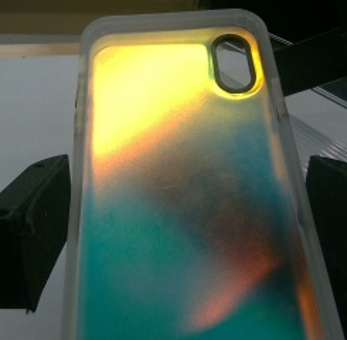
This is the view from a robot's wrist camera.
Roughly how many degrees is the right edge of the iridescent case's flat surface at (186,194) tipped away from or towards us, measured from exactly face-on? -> 3 degrees away from us
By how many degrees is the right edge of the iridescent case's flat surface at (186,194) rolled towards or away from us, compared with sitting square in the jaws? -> 2 degrees towards us
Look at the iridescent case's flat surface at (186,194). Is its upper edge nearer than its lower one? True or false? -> false
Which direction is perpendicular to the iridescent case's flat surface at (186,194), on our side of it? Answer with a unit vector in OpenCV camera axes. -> [0.01, -0.37, -0.93]
